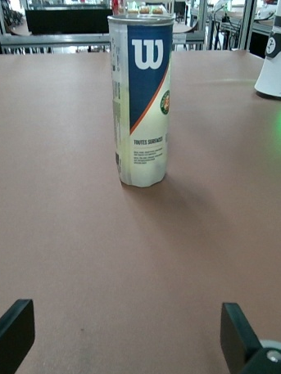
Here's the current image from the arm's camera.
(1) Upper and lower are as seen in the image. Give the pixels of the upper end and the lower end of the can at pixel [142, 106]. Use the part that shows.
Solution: [143, 14] and [141, 186]
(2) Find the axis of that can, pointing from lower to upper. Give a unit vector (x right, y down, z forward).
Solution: [0.01, -0.84, -0.54]
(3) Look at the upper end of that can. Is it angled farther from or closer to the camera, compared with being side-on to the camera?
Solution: Closer
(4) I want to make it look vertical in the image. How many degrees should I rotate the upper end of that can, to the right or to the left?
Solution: Turn it left by 1 degree
